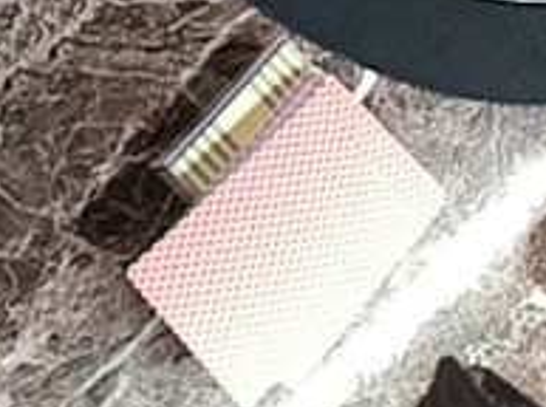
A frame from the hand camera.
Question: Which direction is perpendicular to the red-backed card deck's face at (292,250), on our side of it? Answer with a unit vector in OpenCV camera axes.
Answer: (0.39, -0.03, -0.92)

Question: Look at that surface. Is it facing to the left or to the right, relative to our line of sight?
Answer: right

